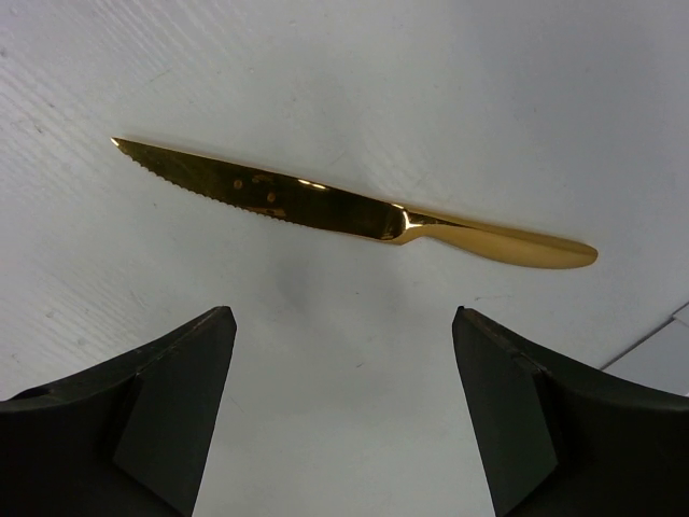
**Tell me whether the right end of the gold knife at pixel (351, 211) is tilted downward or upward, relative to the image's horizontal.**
down

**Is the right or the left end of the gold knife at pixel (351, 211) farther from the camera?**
right

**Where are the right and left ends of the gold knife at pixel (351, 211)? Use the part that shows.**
(594, 265) and (109, 158)

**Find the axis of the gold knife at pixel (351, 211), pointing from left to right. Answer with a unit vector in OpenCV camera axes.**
x=0.94, y=0.17, z=0.29

